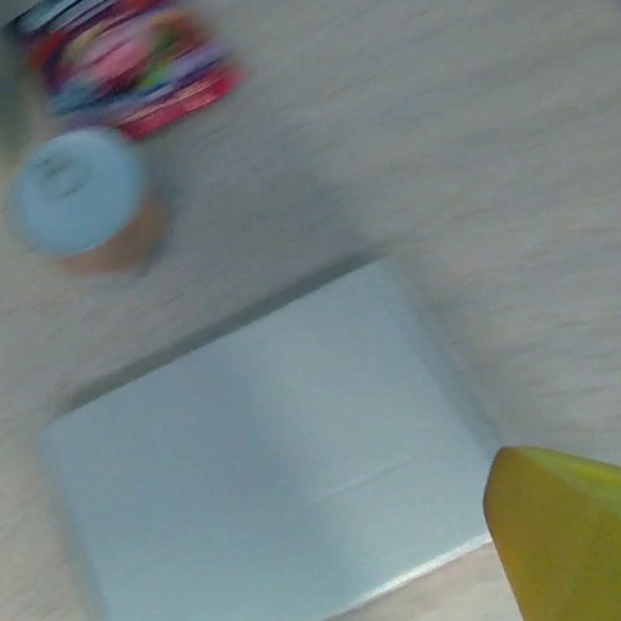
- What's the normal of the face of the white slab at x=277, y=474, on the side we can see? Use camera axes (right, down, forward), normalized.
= x=-0.03, y=-0.29, z=-0.96
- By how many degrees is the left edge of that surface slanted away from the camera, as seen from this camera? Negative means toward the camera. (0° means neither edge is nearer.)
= 4
